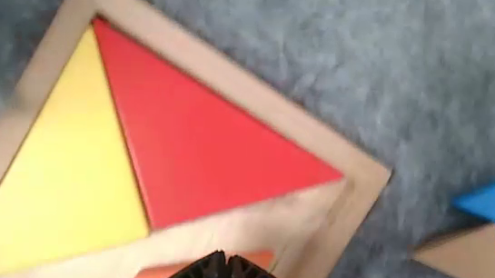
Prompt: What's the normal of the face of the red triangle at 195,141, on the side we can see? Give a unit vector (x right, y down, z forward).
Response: [0.09, -0.01, -1.00]

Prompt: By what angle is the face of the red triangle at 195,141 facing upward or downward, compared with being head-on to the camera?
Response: 0°.

